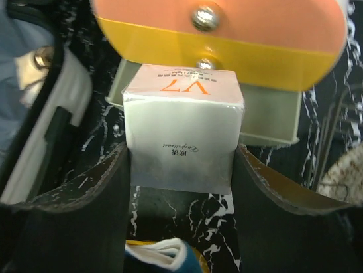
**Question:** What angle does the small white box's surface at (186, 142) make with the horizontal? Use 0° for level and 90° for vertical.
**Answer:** 41°

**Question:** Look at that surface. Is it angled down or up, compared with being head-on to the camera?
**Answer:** down

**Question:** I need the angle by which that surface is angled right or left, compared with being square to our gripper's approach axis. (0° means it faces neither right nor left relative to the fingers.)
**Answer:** 2° left

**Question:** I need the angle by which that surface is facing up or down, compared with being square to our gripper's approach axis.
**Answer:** 25° up

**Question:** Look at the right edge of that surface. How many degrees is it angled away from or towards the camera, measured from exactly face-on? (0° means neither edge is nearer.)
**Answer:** 2° towards the camera

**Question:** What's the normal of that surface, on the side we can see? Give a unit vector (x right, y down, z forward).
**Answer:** x=-0.05, y=0.49, z=-0.87

